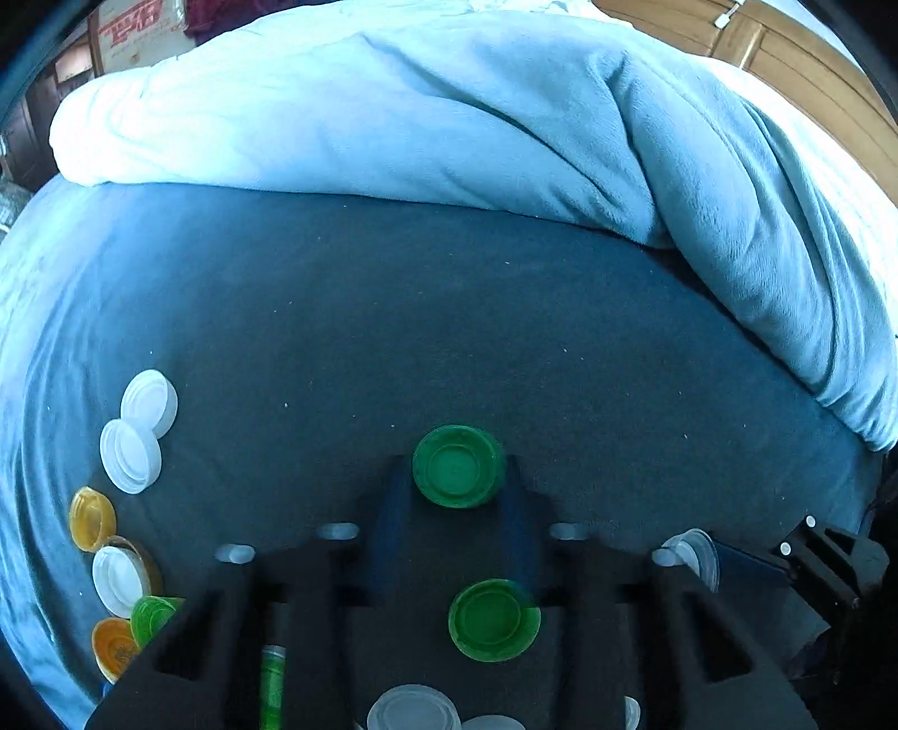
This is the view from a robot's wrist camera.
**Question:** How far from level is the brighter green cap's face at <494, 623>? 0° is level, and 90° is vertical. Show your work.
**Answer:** Normal (right, down, forward): [-0.07, -0.46, -0.88]
Up: [0.09, -0.49, -0.87]
Result: 9 degrees.

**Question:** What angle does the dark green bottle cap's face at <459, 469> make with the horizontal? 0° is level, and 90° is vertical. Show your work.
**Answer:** Normal (right, down, forward): [-0.03, -0.29, -0.96]
Up: [0.09, -0.49, -0.87]
Result: 14 degrees.

